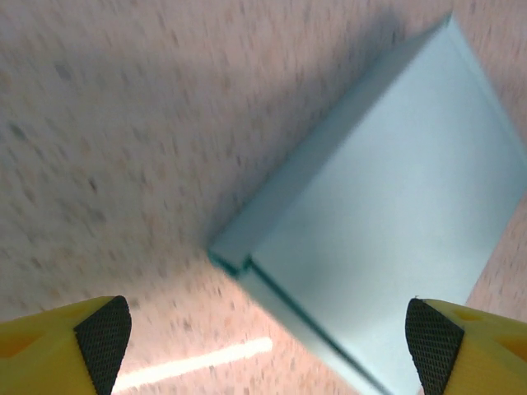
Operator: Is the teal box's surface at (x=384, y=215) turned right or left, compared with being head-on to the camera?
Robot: Right
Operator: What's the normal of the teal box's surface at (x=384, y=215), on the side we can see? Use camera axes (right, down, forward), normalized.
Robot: x=0.42, y=-0.01, z=-0.91
